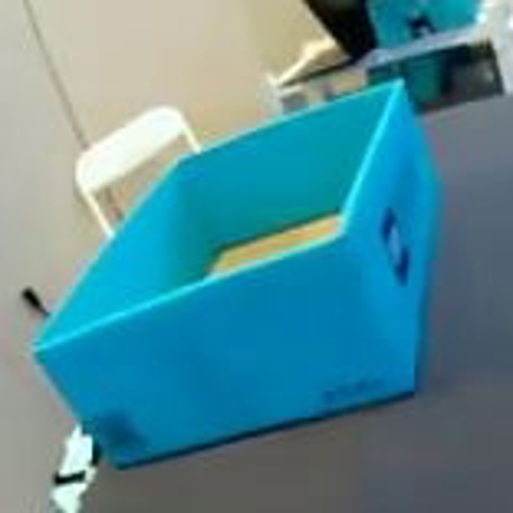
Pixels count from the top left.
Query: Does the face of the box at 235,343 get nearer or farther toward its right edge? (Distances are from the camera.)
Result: Nearer
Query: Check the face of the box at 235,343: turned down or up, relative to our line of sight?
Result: Down
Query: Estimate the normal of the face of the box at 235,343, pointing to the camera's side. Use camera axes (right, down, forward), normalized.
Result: x=-0.24, y=0.51, z=-0.83
